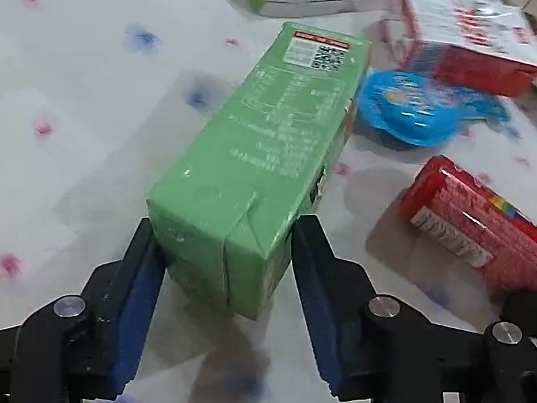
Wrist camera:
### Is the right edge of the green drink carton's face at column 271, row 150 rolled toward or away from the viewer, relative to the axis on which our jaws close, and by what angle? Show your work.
Normal (right, down, forward): x=0.08, y=-0.55, z=-0.83
Line between the fingertips: x=0.99, y=-0.01, z=0.12
Result: 1 degree toward

